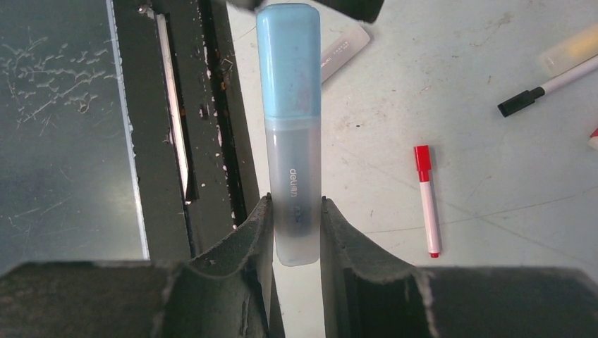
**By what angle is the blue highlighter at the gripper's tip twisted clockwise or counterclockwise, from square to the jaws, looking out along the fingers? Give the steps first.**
Ends: upper <292, 3>; lower <298, 265>
Axis, lower to upper (right, down, forward): (-0.02, -0.94, -0.34)
Fingers: (0.00, -0.78, 0.63)
Result: 1° counterclockwise

